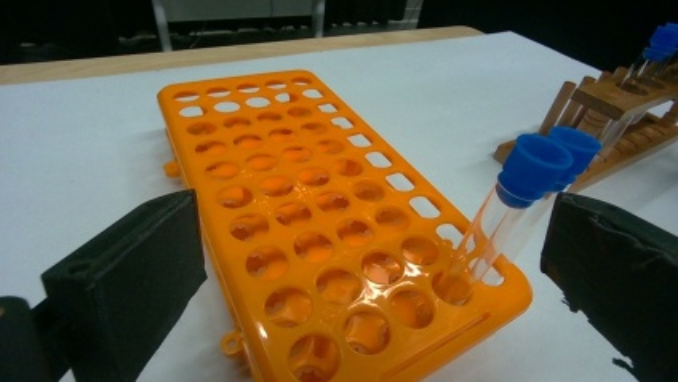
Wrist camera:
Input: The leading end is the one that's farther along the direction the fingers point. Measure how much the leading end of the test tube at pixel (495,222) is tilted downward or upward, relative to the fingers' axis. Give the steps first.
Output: Ends: lower (445,301); upper (549,138)
Axis, upper to lower (right, down, forward): x=-0.05, y=0.66, z=0.75
Fingers: x=0.00, y=-0.30, z=0.95
Result: 59° down.
